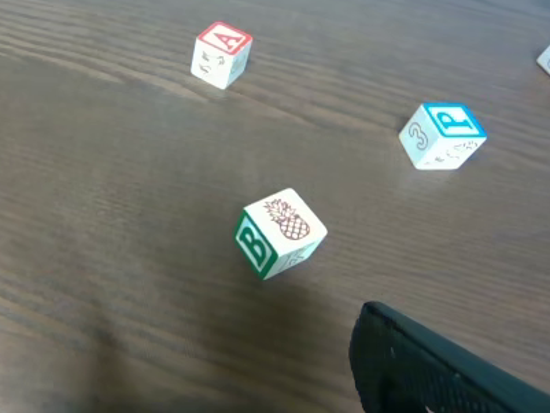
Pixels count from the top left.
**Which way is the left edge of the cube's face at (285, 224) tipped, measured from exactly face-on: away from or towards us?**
towards

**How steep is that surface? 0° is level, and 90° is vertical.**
2 deg

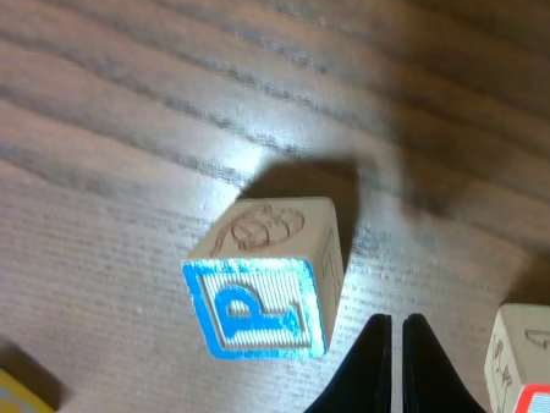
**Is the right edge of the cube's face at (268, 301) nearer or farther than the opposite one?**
nearer

